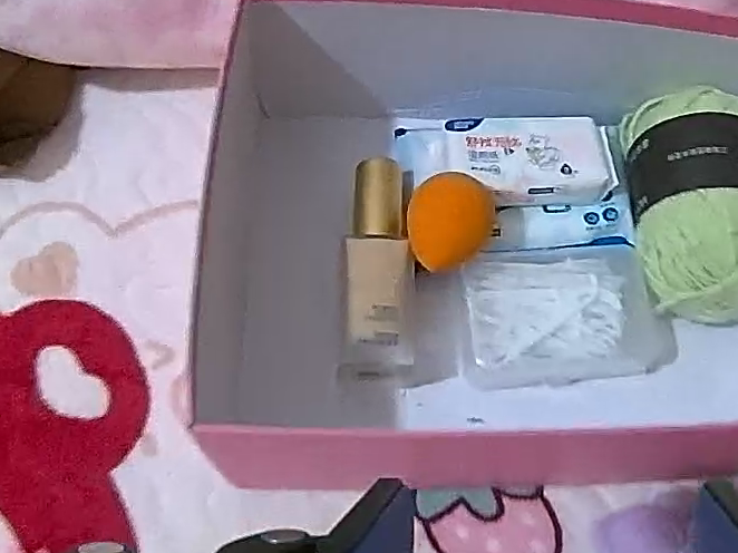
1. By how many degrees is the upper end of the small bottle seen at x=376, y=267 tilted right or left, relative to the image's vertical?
1° left.
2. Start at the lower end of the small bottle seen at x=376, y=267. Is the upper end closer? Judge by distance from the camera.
No.
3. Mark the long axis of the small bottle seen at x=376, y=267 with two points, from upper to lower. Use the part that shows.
x=376, y=157 and x=378, y=377
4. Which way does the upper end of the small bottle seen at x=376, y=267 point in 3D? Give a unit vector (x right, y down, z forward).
x=-0.01, y=-0.87, z=0.48
